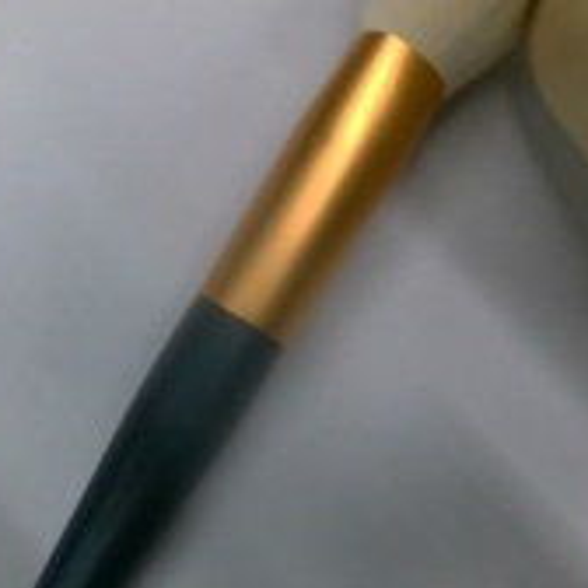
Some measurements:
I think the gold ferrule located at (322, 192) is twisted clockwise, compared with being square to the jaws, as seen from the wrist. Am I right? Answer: Yes
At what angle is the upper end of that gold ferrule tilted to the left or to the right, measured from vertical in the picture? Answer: Right by 31°
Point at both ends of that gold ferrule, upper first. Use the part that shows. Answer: (409, 46) and (245, 321)
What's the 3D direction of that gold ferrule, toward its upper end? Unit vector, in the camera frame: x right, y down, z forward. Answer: (0.51, -0.86, 0.05)
